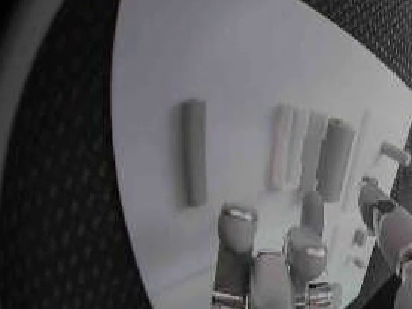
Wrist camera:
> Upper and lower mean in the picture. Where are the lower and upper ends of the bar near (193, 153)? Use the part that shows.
(197, 206) and (192, 99)
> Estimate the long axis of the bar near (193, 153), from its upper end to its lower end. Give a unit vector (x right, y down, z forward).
(0.05, 0.96, 0.29)
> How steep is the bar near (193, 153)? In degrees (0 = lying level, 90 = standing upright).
1°.
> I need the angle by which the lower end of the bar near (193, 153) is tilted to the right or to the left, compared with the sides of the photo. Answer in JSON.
{"direction": "right", "degrees": 3}
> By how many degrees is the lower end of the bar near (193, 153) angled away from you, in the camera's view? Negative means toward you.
17
